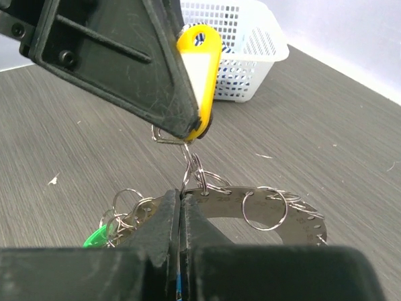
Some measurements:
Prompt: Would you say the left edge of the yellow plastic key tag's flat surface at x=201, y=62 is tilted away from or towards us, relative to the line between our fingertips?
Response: away from us

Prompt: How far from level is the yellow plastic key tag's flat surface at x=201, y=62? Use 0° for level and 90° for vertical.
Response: 49°

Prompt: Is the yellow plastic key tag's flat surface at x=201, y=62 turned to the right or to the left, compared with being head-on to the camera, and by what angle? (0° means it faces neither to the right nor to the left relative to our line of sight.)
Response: 22° to the left

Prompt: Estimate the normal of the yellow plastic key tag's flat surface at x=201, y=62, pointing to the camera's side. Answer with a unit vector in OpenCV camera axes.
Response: [-0.35, -0.06, -0.93]

